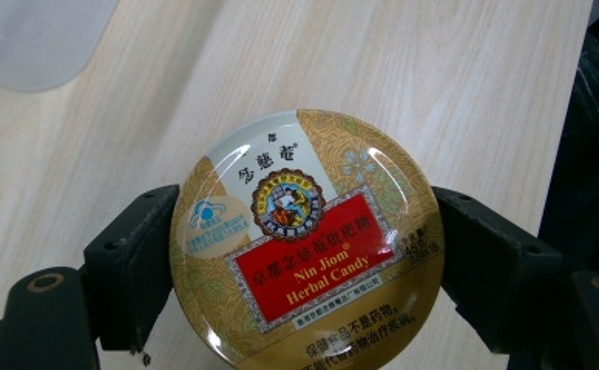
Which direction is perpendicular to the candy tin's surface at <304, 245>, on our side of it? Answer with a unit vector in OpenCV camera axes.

x=0.10, y=-0.07, z=-0.99

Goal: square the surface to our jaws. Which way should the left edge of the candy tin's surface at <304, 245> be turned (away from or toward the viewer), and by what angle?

Turn it away from the viewer by 1°.

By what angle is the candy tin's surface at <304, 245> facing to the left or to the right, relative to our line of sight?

To the right by 7°.

